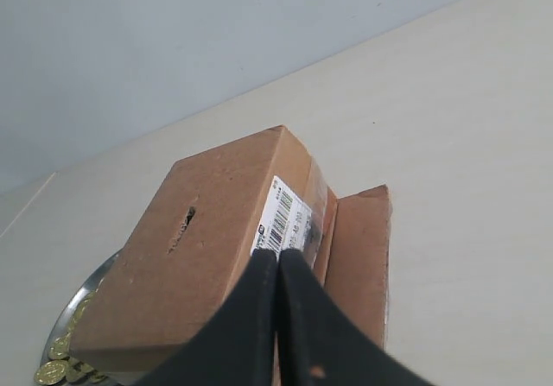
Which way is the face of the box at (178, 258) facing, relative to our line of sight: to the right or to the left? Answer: To the left.
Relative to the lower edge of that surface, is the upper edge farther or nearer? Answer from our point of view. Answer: Farther.
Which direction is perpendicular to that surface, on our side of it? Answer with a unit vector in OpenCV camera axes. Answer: (-0.51, -0.66, -0.55)
